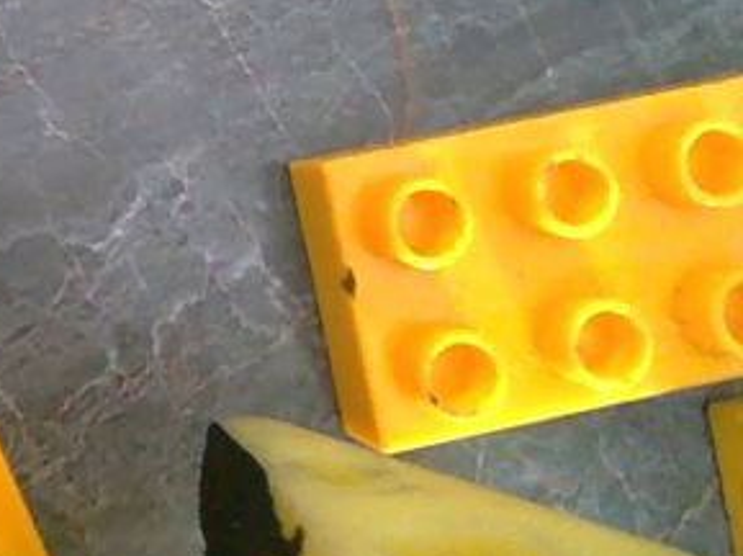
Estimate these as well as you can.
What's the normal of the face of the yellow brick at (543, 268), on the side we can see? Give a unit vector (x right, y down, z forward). x=0.44, y=0.09, z=-0.89
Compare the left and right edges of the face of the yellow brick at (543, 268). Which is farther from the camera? right
